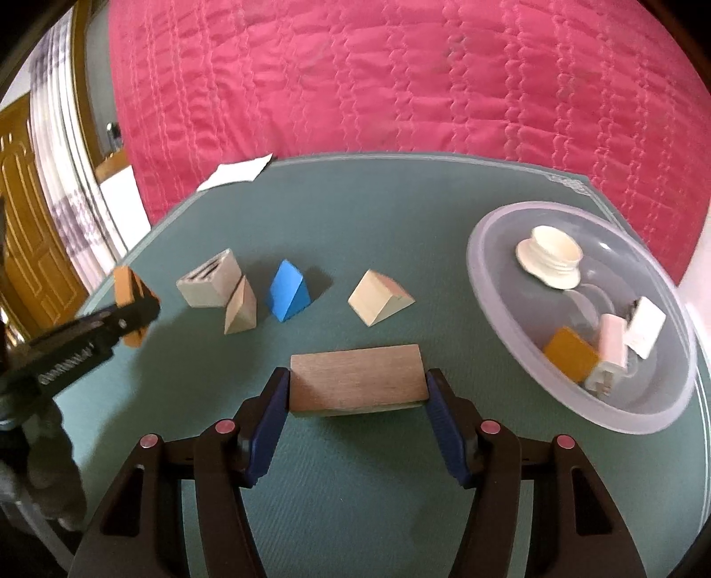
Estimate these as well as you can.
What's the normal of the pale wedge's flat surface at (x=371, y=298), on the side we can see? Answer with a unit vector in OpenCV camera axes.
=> x=-0.69, y=-0.16, z=-0.71
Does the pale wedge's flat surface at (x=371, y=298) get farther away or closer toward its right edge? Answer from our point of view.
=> closer
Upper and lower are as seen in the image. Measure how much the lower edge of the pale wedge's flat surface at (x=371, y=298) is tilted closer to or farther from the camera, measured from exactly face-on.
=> 10 degrees closer
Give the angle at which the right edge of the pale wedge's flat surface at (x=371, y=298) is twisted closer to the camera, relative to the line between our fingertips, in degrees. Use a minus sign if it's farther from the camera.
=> 43
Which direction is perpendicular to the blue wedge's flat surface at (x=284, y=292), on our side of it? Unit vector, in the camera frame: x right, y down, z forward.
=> x=-0.60, y=-0.14, z=-0.79
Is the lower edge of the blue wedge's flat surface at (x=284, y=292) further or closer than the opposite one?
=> closer
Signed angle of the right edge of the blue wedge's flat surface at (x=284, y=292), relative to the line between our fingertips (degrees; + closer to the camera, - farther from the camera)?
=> 37
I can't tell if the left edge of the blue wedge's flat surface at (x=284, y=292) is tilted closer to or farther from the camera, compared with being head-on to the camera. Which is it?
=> farther
